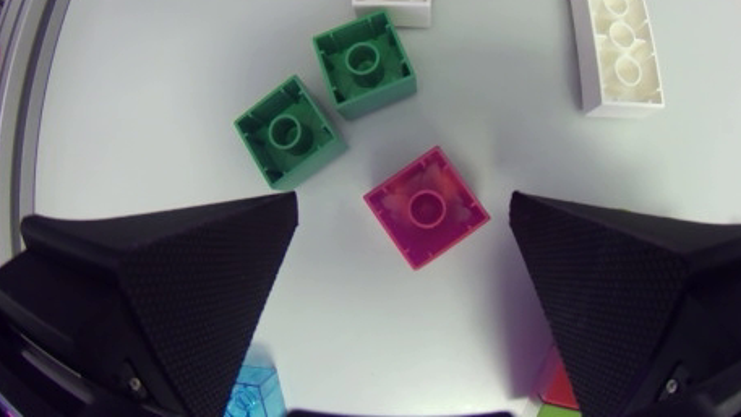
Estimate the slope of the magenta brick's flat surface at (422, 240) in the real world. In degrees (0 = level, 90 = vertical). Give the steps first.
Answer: Normal (right, down, forward): x=-0.18, y=-0.13, z=-0.97
Up: x=-0.15, y=0.00, z=-0.99
Result: 8°
